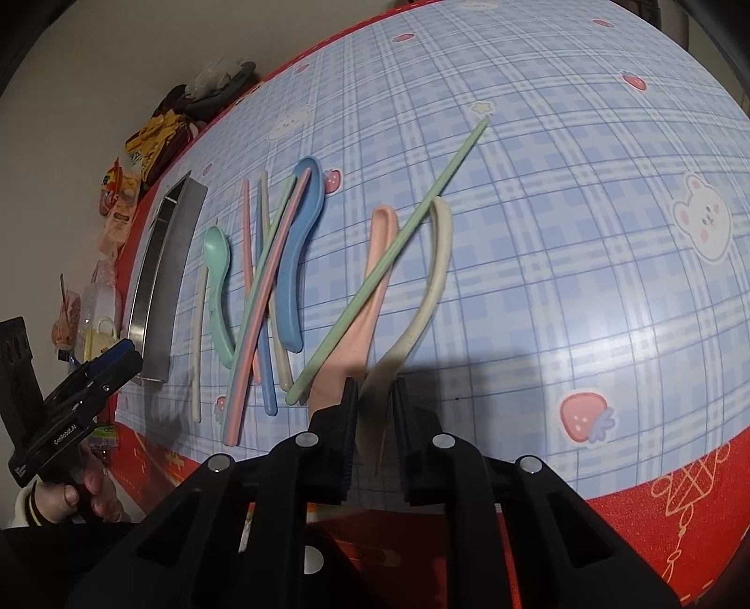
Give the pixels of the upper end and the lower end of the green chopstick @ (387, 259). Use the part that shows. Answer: (488, 117) and (288, 405)
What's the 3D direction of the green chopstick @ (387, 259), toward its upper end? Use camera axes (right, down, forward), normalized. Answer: (0.56, -0.83, 0.04)
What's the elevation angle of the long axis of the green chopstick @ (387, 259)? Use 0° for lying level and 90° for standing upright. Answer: 5°.
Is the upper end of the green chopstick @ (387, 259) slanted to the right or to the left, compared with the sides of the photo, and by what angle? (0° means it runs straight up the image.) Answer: To the right by 35°.
